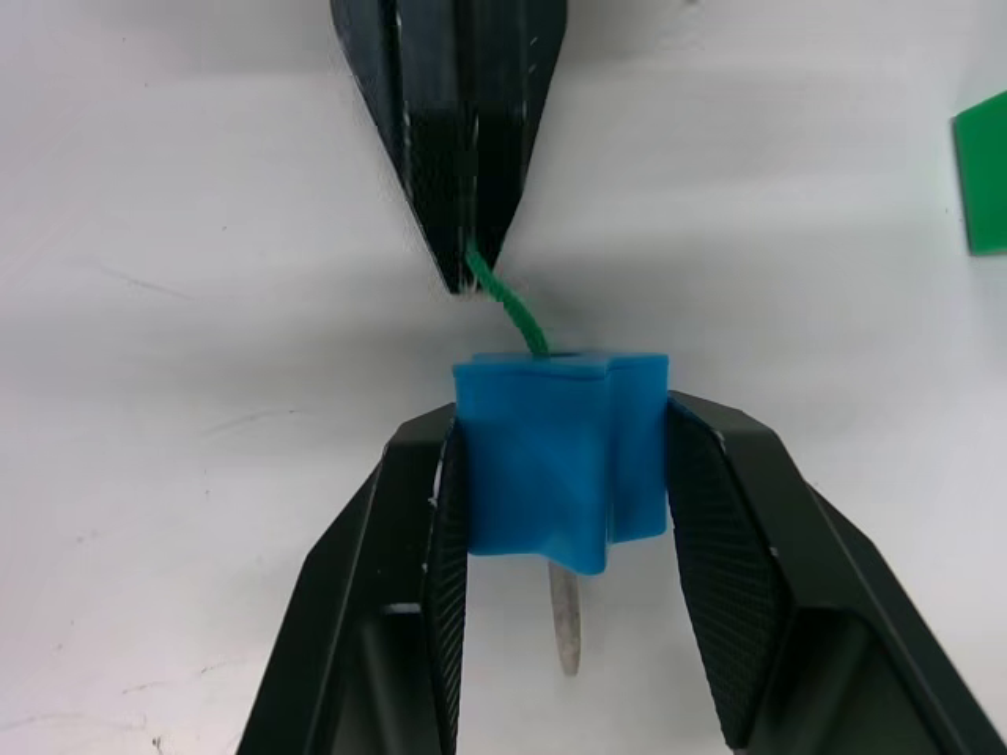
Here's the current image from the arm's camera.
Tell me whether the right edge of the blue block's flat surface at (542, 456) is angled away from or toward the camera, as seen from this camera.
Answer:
toward
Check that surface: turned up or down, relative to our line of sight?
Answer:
down
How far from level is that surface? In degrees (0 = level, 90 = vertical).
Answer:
21 degrees
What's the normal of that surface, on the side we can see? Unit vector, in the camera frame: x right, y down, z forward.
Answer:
(-0.23, 0.10, -0.97)
